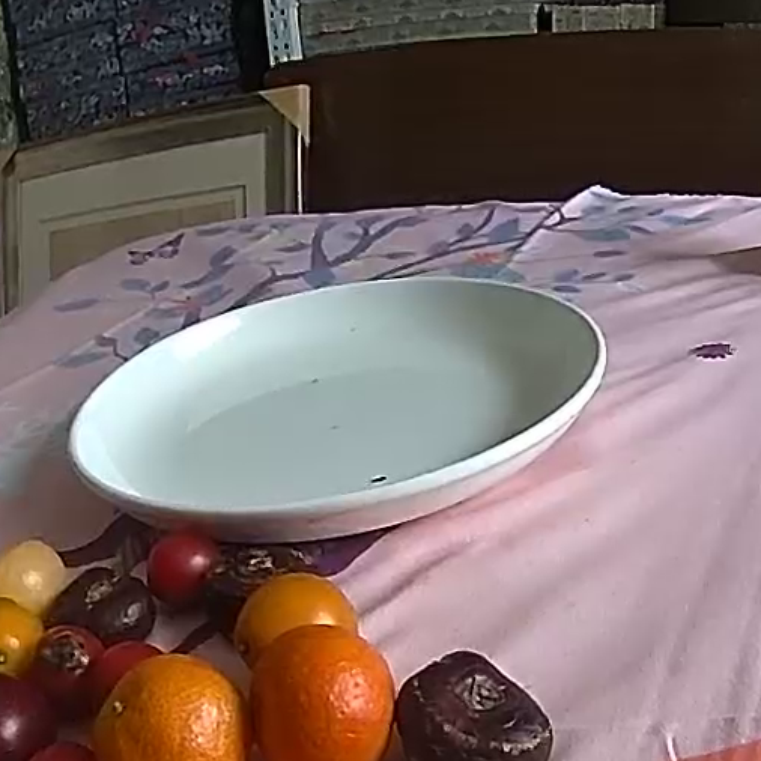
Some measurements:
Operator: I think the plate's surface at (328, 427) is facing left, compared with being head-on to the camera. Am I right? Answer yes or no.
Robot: Yes
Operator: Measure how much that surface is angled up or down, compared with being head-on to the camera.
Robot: 63 deg up
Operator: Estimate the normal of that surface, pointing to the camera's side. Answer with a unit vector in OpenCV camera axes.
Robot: x=-0.14, y=-0.90, z=-0.40
